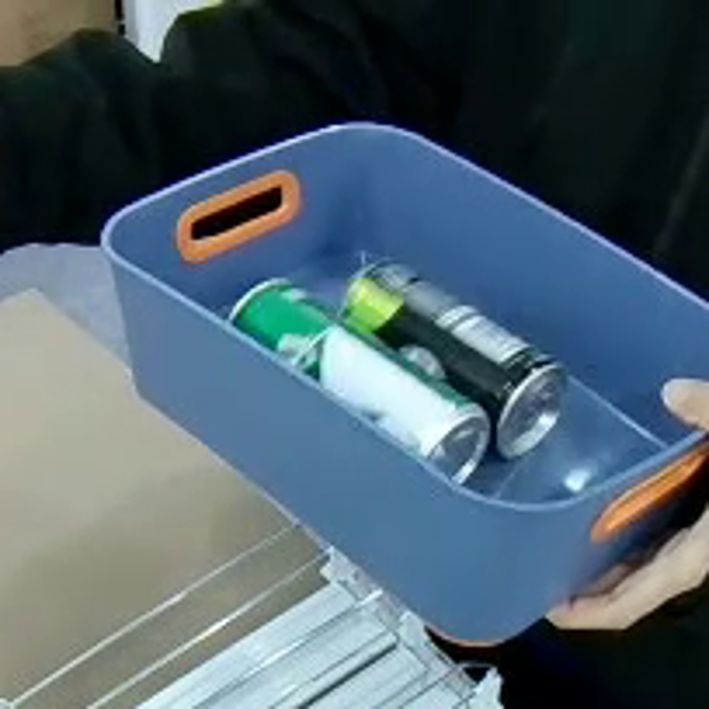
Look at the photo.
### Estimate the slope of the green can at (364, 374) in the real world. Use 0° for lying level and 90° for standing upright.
1°

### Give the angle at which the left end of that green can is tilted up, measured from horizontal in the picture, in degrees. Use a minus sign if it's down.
35

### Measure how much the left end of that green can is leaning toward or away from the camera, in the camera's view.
34° away from the camera

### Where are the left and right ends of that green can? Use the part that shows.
(245, 292) and (481, 458)

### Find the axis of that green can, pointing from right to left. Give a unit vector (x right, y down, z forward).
x=-0.67, y=-0.48, z=0.57

